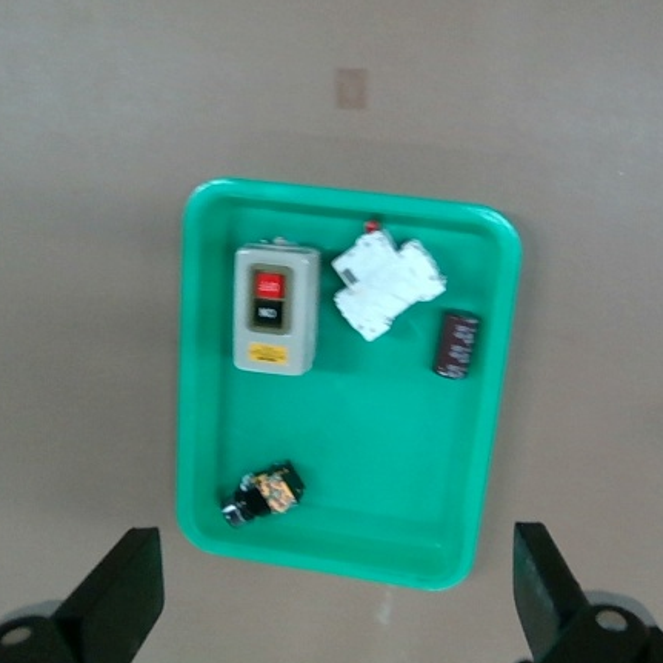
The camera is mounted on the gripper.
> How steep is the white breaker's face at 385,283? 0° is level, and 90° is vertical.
3 degrees
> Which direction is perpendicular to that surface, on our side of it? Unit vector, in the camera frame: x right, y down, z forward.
x=-0.21, y=0.20, z=-0.96
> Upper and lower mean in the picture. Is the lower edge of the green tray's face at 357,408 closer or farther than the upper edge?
Farther
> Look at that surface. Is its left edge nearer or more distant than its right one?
More distant
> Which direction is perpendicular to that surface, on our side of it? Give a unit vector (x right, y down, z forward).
x=-0.20, y=0.26, z=-0.95
